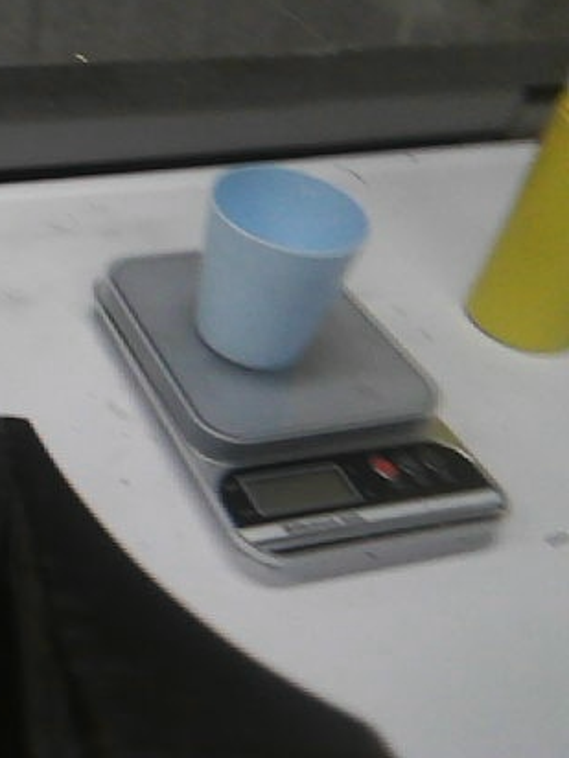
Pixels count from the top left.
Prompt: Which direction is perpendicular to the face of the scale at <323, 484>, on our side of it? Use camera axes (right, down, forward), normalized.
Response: (0.36, -0.65, -0.67)

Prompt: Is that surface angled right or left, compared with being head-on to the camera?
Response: Right.

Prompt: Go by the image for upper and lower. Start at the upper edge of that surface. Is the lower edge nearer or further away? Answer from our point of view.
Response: Nearer.

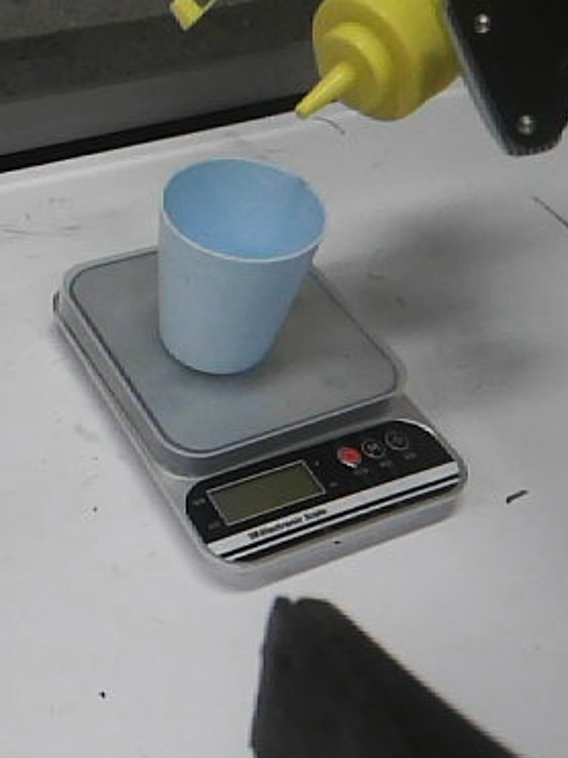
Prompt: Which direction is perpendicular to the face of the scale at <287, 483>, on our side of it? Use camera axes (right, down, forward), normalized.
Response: (0.27, -0.63, -0.73)

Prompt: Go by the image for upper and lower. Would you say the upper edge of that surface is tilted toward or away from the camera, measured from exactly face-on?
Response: Away from the camera.

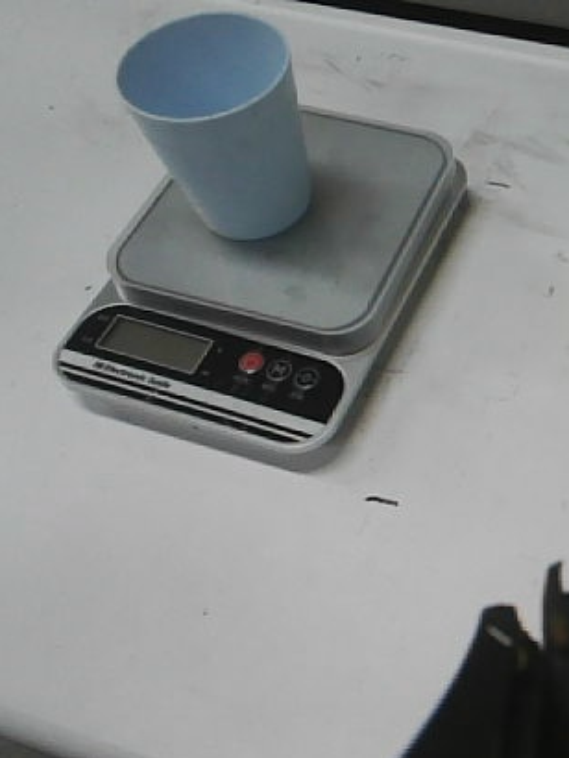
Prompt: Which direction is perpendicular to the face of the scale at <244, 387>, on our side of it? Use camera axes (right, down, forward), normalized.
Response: (-0.29, -0.49, -0.82)

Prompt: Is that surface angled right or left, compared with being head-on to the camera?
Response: Left.

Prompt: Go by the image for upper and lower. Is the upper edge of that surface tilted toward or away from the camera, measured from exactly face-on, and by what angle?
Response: 31° away from the camera.

